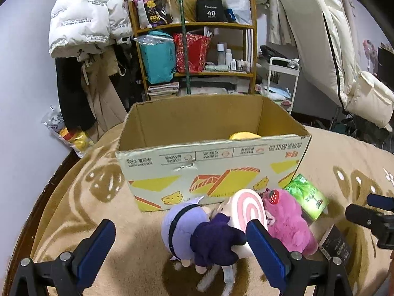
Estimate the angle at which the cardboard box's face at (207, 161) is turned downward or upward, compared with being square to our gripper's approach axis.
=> 32 degrees down
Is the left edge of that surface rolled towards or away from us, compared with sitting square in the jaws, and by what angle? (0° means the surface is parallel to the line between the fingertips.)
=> 5 degrees towards
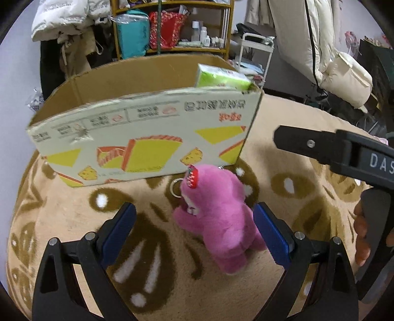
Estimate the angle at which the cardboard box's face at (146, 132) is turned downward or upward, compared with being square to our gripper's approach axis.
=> 39 degrees down
